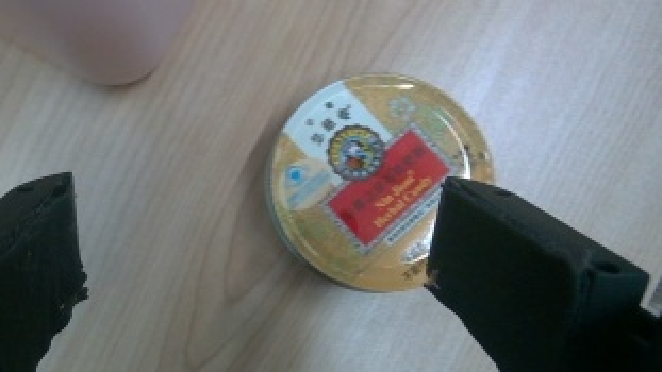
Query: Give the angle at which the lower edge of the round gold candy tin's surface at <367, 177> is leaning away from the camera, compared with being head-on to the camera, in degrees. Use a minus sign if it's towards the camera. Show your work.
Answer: Normal (right, down, forward): (0.18, -0.12, -0.98)
Result: -8
